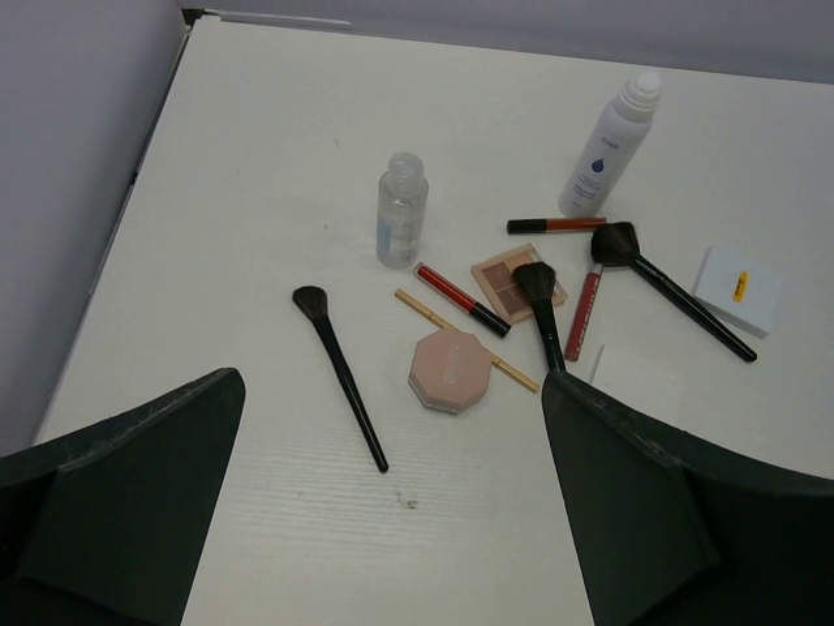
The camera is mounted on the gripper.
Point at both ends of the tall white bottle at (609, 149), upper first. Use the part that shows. (652, 72) and (570, 217)
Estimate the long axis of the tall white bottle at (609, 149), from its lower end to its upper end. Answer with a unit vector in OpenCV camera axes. x=0.12, y=-0.51, z=-0.85
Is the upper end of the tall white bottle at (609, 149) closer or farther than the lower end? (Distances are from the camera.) Closer
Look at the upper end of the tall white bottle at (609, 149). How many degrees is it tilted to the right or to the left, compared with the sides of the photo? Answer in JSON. {"direction": "right", "degrees": 29}
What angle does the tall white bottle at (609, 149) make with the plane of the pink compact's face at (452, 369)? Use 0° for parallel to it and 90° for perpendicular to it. 85°
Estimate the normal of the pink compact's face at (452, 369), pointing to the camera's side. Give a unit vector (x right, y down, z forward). x=0.08, y=-0.44, z=-0.89
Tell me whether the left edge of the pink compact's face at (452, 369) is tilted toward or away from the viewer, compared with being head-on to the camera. Toward
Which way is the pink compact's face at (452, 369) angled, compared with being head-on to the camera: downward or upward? Up
